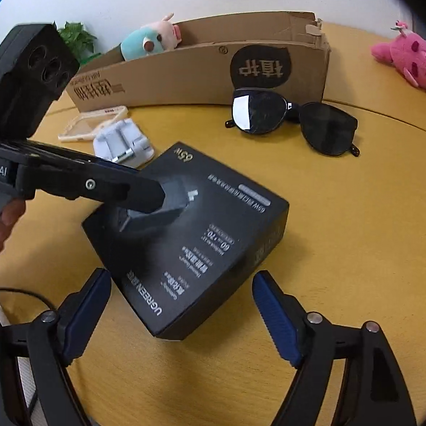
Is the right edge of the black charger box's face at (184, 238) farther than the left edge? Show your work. Normal (right, down, forward): [-0.23, -0.49, -0.84]
Result: no
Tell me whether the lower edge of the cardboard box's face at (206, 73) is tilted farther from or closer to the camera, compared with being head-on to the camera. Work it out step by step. Normal (right, down, forward): [-0.37, 0.83, -0.41]
Result: farther
